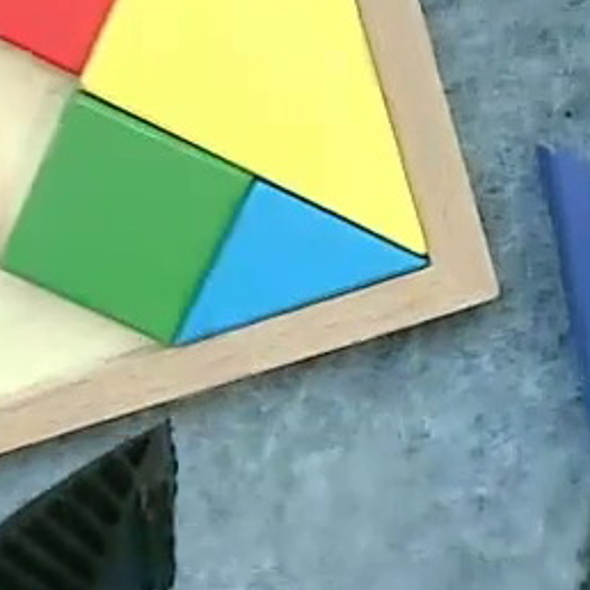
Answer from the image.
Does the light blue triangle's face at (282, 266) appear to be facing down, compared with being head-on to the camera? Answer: yes
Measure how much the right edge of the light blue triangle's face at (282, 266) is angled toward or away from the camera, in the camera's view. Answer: away from the camera by 1 degree
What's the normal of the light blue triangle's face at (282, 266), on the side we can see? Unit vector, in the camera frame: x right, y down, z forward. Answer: [0.02, 0.27, -0.96]
